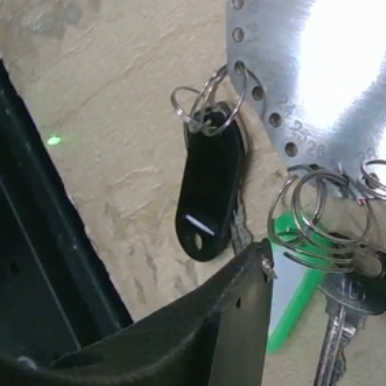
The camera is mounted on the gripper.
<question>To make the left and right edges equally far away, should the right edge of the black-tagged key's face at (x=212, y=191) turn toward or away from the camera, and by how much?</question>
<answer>turn it away from the camera by 43°</answer>
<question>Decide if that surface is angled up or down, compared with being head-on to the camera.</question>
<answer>down</answer>
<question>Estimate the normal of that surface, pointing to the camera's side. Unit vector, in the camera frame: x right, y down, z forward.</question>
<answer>[-0.69, 0.21, -0.69]</answer>
